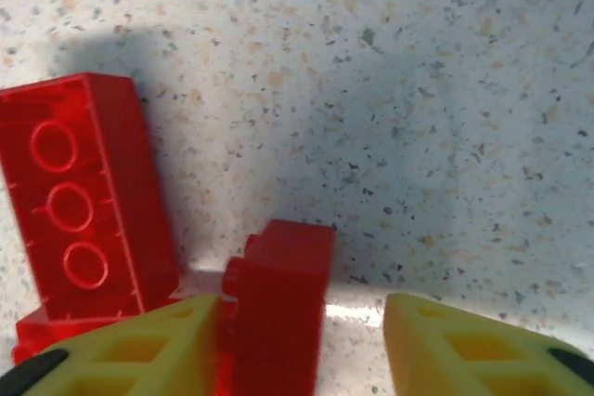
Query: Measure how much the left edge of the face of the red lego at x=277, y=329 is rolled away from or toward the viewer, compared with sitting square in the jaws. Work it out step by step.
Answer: Normal (right, down, forward): (-0.11, 0.25, -0.96)
Line between the fingertips: (1.00, -0.01, -0.02)
Result: away by 5°
